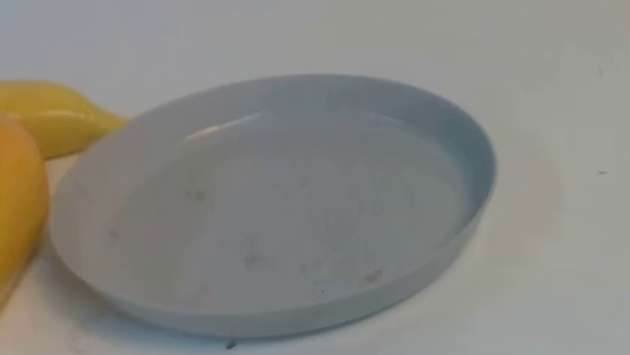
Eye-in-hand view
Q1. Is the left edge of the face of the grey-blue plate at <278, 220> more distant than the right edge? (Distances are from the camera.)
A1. yes

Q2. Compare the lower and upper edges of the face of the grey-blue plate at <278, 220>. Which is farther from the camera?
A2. upper

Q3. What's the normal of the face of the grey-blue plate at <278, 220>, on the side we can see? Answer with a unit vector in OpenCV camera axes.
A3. x=-0.13, y=-0.84, z=-0.53

